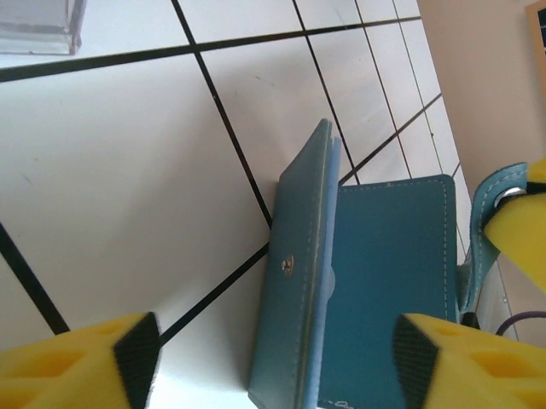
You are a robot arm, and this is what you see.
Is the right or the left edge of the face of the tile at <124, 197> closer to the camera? Left.
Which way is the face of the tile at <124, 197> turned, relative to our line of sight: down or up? Up.
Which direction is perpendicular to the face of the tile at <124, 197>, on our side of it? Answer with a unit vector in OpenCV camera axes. (0.73, -0.13, -0.67)
